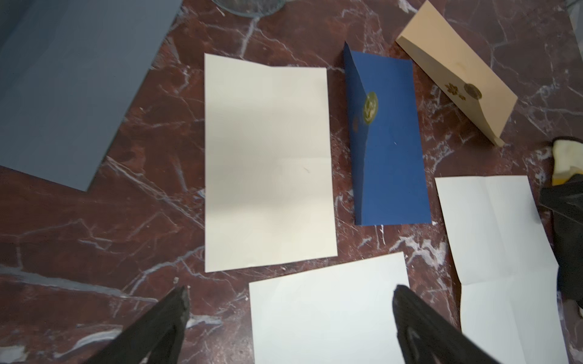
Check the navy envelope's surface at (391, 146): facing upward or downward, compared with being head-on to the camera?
Upward.

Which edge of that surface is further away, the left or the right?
The right edge.

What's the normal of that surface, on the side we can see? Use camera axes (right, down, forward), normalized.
x=0.23, y=-0.16, z=-0.96

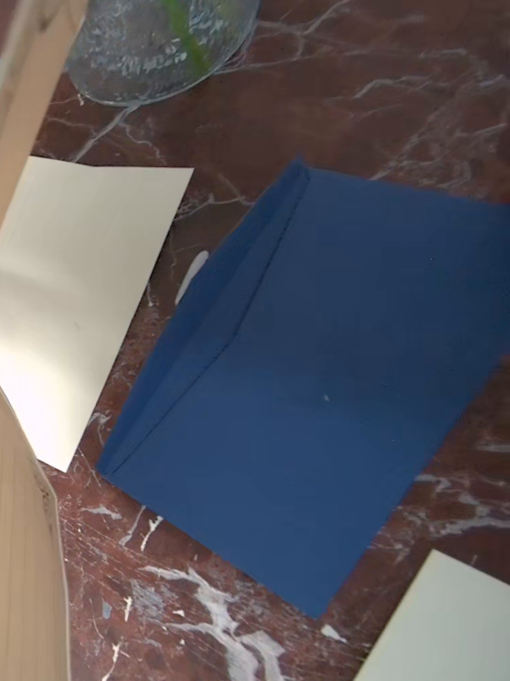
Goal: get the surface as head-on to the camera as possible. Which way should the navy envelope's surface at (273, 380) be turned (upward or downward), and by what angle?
Turn it 16 degrees downward.

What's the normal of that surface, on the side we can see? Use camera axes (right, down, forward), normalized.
x=0.12, y=-0.33, z=-0.94

